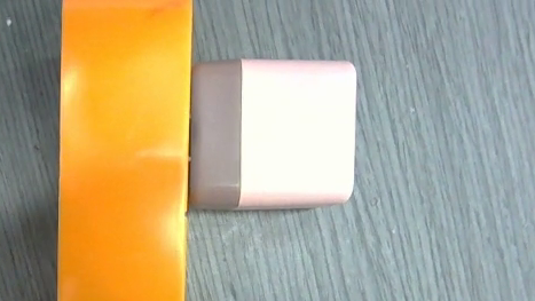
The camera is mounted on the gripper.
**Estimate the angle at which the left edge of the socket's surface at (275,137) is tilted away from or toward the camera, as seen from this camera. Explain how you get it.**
Normal (right, down, forward): (0.33, -0.15, -0.93)
Result: Toward the camera by 20 degrees.

